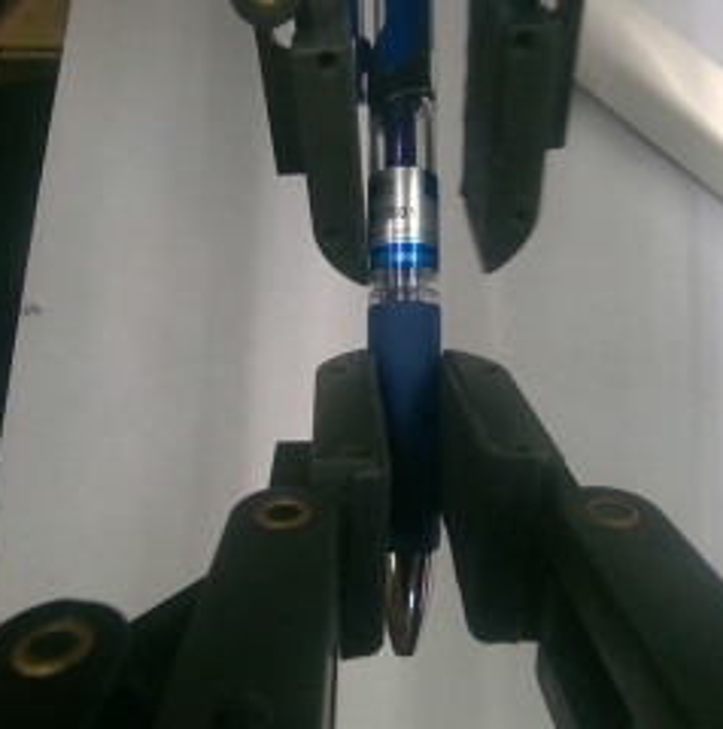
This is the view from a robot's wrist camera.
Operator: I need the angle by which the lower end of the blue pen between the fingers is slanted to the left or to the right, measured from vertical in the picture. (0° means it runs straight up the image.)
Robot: to the right by 2°
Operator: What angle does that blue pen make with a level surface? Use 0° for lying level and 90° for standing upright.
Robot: 6°
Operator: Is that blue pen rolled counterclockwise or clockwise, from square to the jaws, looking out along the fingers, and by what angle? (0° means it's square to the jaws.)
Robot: counterclockwise by 2°
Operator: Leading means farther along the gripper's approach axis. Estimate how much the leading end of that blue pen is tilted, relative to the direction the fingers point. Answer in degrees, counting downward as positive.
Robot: -71
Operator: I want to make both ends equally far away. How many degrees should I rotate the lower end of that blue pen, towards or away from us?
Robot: turn it away from us by 5°
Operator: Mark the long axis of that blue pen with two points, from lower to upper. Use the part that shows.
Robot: (419, 654) and (397, 0)
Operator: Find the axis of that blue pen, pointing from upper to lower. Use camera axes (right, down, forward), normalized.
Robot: (0.03, 1.00, -0.02)
